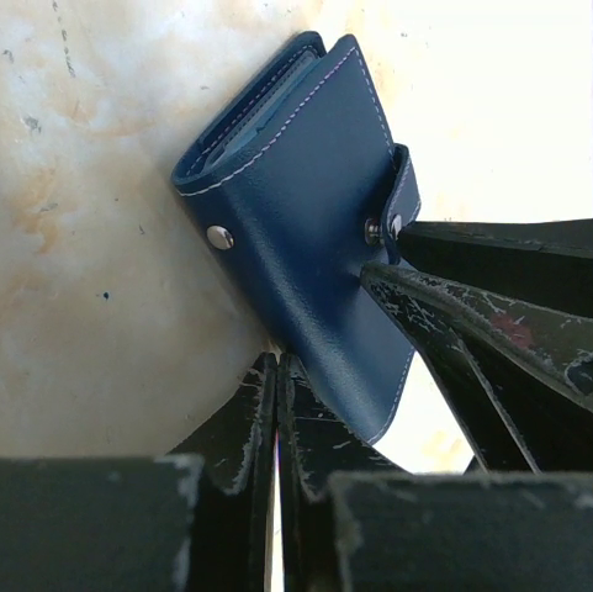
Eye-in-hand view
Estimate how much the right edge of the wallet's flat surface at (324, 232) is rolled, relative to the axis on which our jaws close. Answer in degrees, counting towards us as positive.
-49
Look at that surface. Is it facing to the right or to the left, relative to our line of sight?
right
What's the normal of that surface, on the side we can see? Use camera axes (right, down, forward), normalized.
(0.78, 0.07, -0.62)
